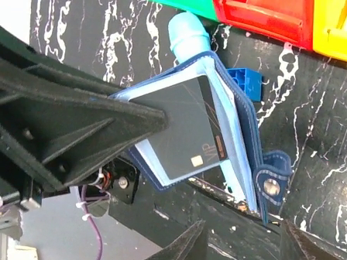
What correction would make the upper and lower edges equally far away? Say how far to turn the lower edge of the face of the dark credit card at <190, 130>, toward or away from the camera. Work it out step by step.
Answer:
Normal (right, down, forward): (0.13, 0.55, -0.83)
Result: Turn it toward the camera by 34°
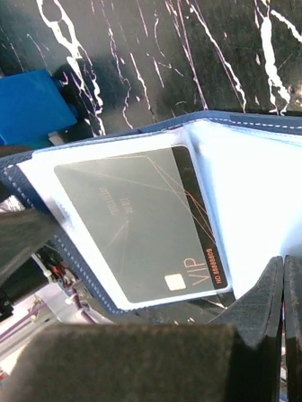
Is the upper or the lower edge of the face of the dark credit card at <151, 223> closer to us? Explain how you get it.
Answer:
Normal (right, down, forward): (-0.17, 0.58, -0.80)
Result: Upper
